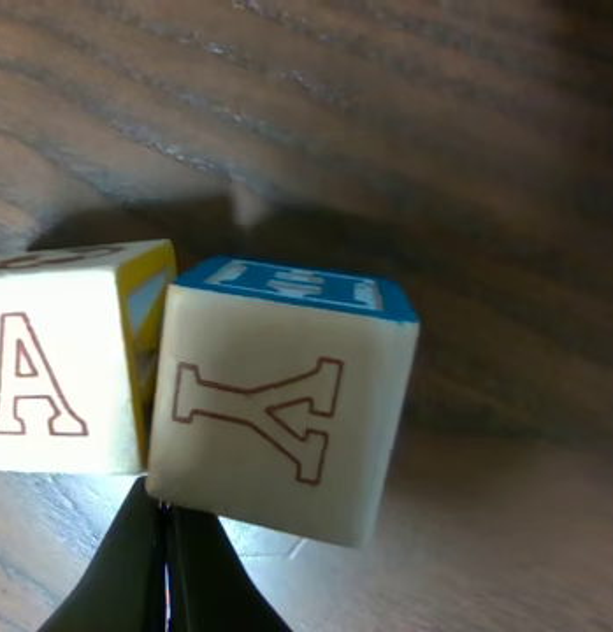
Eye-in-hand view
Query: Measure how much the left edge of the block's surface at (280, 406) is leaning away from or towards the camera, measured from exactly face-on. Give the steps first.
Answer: Normal (right, down, forward): (-0.04, 0.22, -0.97)
Result: away by 6°
